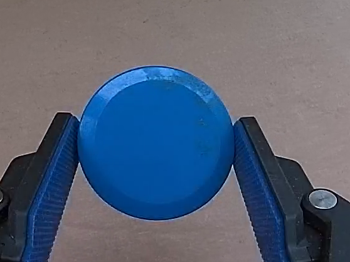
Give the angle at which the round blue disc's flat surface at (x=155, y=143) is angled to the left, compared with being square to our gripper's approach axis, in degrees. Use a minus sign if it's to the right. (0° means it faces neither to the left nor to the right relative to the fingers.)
-5
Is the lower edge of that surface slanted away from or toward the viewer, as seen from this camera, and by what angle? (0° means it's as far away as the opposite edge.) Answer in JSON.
{"direction": "none", "degrees": 0}
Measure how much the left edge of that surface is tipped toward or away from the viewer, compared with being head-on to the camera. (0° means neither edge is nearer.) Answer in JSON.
{"direction": "toward", "degrees": 5}
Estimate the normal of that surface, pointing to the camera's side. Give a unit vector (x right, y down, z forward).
(0.14, -0.04, -0.99)
